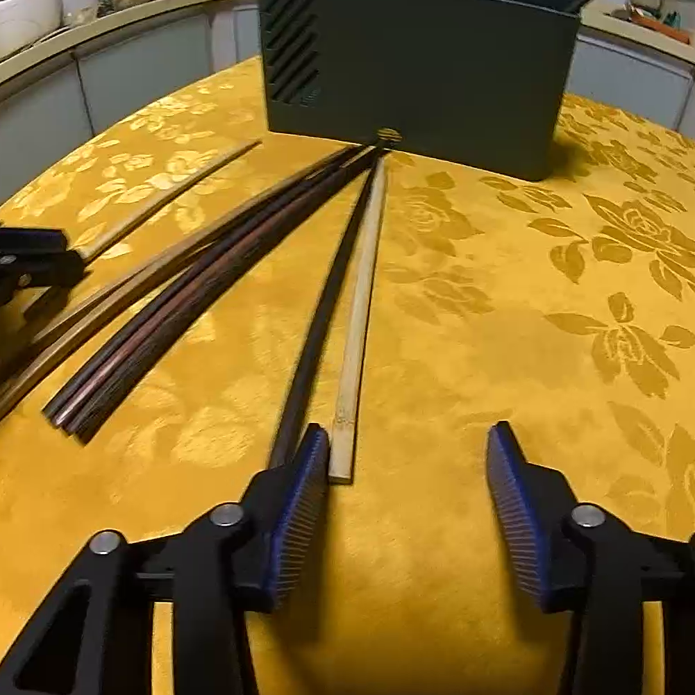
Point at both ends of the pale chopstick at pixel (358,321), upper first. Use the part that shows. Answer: (383,160) and (339,483)
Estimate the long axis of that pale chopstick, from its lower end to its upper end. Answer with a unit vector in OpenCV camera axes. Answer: [0.11, -0.78, 0.62]
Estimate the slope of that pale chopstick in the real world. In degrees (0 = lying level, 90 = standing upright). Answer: 0°
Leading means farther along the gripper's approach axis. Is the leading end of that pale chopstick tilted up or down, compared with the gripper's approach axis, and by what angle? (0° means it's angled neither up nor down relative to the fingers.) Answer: 34° up
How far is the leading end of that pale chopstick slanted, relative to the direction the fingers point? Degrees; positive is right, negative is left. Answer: 2
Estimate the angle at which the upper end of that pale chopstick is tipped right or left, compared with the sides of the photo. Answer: 8° right
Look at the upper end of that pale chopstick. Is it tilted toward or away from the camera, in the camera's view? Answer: away
